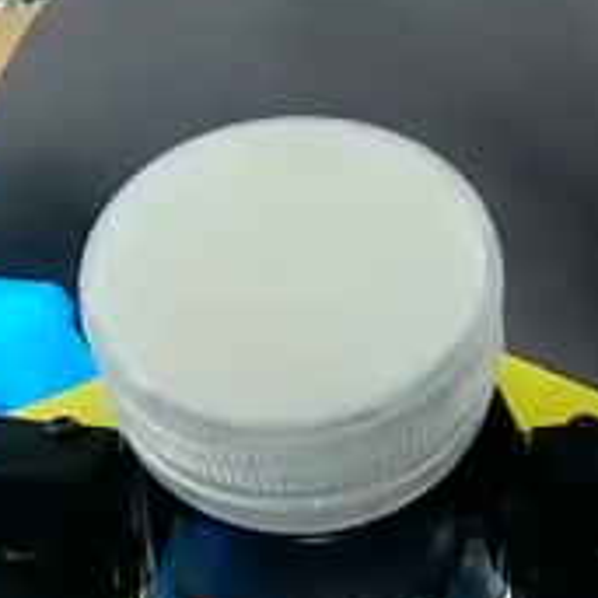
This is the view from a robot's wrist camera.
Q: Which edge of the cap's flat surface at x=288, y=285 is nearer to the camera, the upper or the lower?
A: Lower.
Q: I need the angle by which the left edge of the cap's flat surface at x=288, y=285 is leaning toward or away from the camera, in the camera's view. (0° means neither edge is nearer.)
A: 7° away.
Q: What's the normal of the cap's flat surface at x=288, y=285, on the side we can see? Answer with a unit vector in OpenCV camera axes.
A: (-0.09, -0.44, -0.89)
